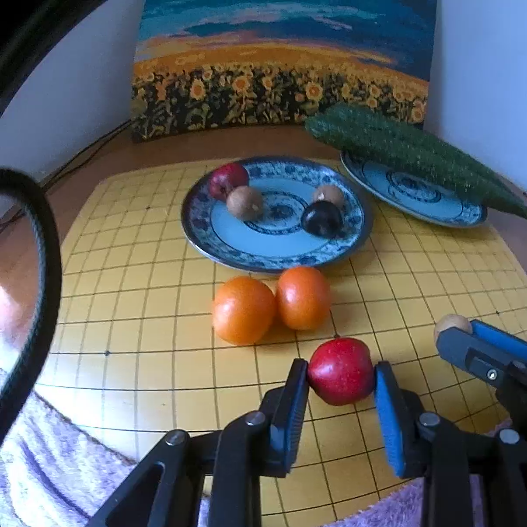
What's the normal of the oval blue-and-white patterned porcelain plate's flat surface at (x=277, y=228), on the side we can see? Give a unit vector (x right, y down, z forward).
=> [0.00, -0.66, -0.75]
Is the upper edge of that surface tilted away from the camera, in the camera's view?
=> yes
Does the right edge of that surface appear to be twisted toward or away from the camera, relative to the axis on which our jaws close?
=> away from the camera
